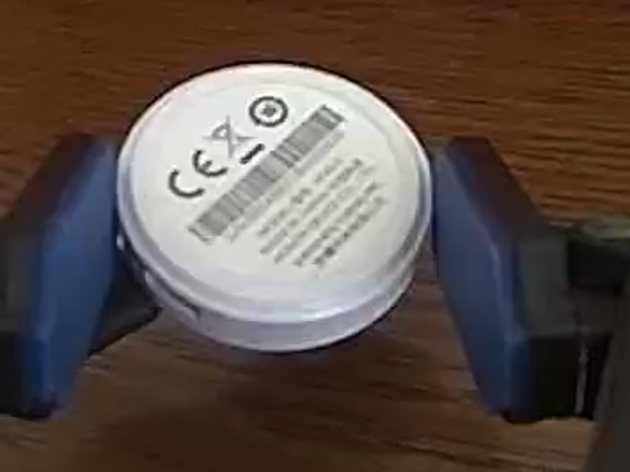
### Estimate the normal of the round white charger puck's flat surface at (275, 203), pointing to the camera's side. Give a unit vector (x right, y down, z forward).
(-0.07, -0.59, -0.81)

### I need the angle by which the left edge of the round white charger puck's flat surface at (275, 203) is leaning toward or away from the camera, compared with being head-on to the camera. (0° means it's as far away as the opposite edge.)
7° away

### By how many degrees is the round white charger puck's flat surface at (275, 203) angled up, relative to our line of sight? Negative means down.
38

